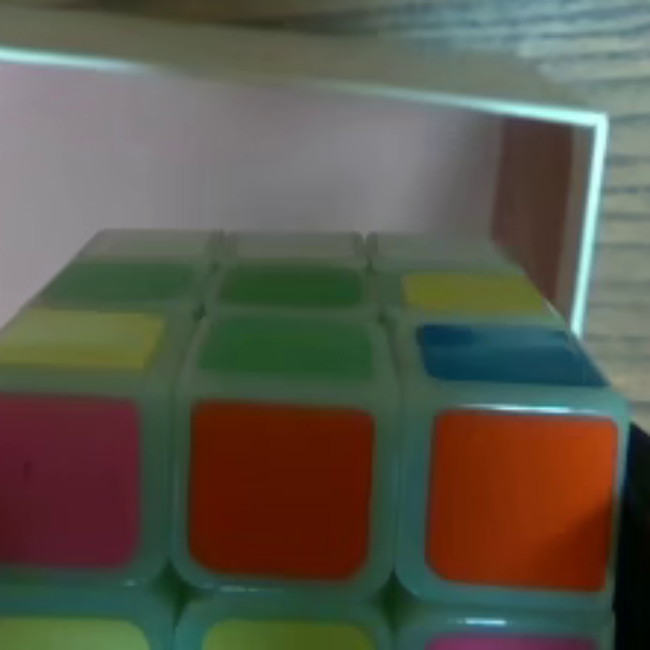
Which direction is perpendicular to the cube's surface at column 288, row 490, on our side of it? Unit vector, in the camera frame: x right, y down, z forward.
x=0.04, y=0.30, z=-0.95

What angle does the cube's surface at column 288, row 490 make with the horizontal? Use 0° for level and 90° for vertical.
6 degrees

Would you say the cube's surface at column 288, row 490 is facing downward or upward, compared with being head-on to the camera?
down

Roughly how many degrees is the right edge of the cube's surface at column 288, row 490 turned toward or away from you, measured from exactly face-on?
0 degrees

